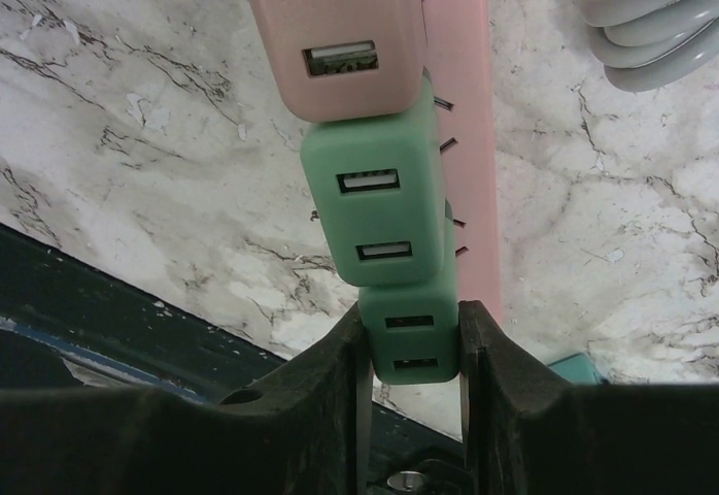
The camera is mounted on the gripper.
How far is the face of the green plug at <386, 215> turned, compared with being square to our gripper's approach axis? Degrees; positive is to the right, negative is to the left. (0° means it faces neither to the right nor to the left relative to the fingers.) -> 0
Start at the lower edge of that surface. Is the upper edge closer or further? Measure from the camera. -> closer
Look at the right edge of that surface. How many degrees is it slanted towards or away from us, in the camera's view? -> towards us by 6 degrees
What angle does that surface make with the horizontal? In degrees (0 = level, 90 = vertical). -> 1 degree
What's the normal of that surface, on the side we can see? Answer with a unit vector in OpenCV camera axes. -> [-0.13, 0.62, -0.78]
